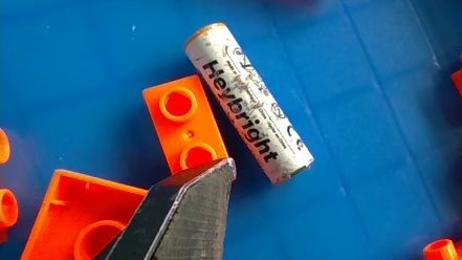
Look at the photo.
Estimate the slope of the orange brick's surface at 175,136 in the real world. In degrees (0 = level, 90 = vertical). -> 0 deg
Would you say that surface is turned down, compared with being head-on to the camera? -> no
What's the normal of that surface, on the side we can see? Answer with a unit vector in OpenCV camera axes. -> [0.03, -0.16, -0.99]
